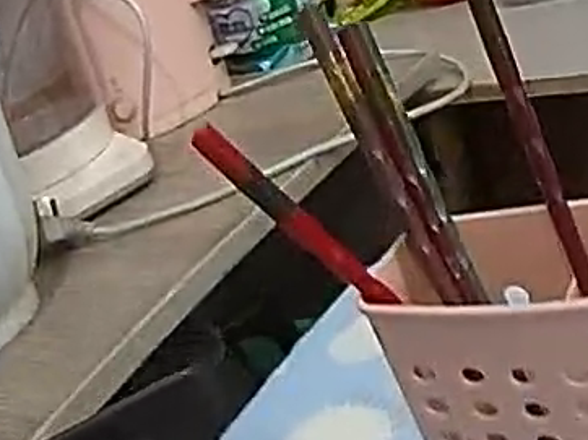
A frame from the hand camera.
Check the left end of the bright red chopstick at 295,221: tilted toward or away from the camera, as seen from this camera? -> toward the camera
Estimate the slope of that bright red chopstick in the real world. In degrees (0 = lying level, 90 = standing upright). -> 65°
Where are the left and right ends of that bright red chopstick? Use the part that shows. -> 195,130 and 396,309
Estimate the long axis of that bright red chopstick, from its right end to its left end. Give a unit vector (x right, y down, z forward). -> [-0.72, -0.62, -0.32]
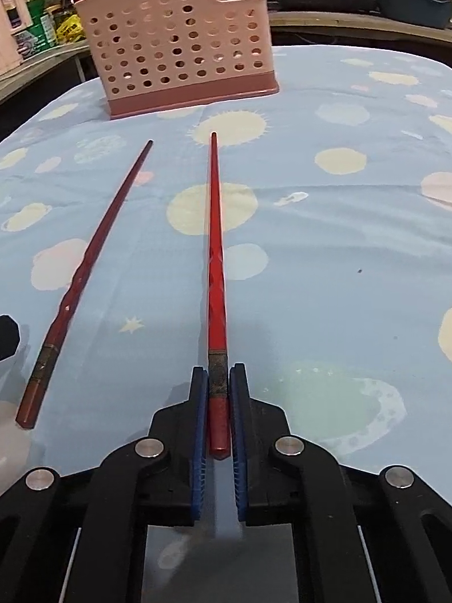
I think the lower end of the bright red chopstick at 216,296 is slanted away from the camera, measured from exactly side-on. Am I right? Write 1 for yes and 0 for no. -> 0
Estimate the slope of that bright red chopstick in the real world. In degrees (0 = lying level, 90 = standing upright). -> 1°
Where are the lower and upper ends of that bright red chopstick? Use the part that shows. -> 219,460 and 213,132
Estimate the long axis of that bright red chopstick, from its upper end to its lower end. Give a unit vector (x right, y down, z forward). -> [0.03, 0.76, -0.65]
